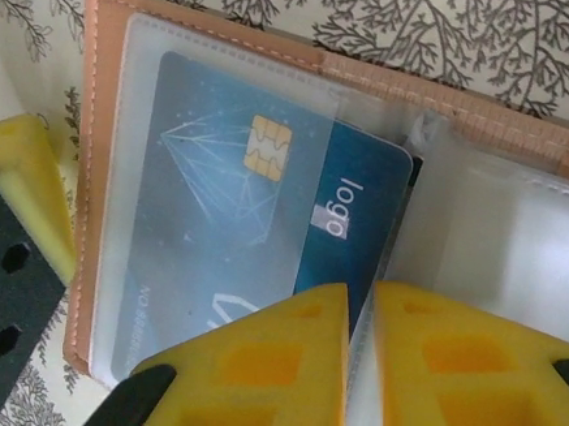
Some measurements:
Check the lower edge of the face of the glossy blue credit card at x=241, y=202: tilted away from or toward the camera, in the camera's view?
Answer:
Away from the camera.
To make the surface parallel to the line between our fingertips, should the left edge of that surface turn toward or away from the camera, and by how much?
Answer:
Turn it 26 degrees toward the camera.
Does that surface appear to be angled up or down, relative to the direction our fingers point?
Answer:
Up.
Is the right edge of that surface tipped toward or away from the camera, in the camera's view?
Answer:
Toward the camera.
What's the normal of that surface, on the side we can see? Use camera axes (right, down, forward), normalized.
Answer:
[-0.56, 0.31, -0.77]
